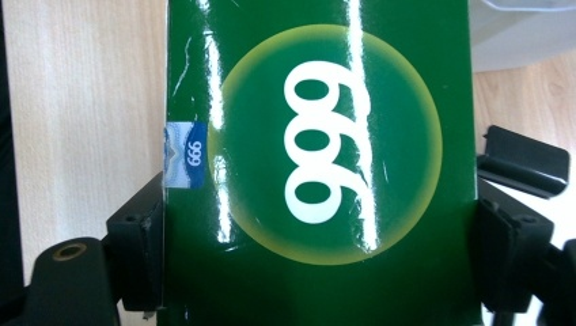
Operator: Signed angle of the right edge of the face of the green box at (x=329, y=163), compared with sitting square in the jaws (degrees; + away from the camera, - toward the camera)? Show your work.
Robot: Normal (right, down, forward): (0.03, -0.03, -1.00)
Line between the fingertips: (1.00, 0.01, 0.01)
Result: 1
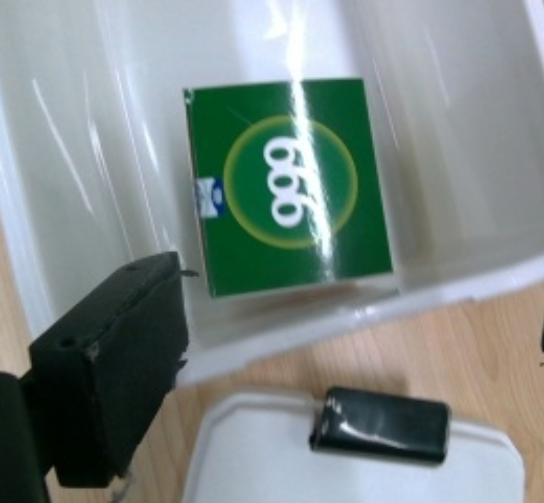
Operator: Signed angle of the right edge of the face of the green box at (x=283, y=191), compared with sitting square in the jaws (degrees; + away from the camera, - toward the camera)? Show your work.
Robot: Normal (right, down, forward): (0.01, -0.10, -1.00)
Line between the fingertips: (0.99, 0.01, -0.11)
Result: 7
